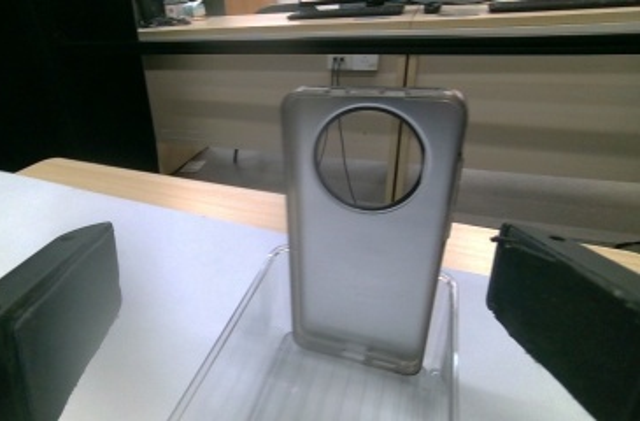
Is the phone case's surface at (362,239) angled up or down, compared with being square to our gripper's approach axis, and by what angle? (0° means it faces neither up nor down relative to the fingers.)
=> 14 degrees down
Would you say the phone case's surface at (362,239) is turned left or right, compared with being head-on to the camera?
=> left
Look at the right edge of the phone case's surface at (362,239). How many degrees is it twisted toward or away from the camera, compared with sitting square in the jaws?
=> 20 degrees toward
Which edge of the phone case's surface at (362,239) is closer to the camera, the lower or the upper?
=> upper
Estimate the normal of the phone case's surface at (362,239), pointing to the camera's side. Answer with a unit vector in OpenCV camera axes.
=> x=-0.23, y=0.49, z=-0.84
